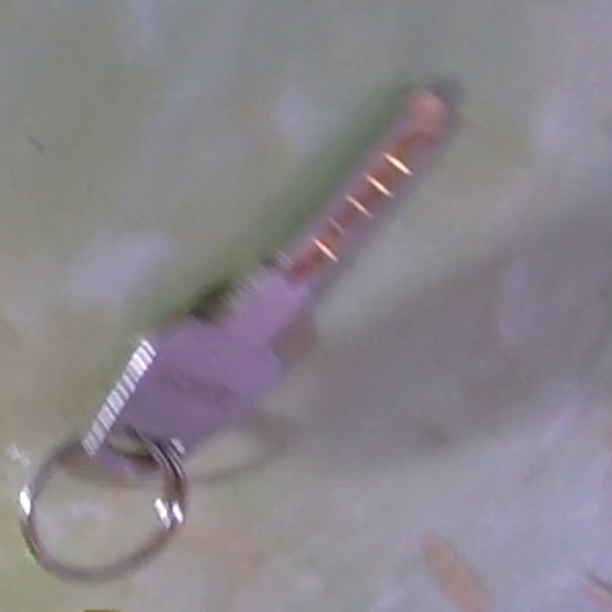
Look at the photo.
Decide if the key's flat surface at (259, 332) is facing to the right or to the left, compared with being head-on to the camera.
Right
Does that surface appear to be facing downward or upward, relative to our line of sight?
Down
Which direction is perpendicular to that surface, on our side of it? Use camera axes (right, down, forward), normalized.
[0.63, 0.58, -0.52]
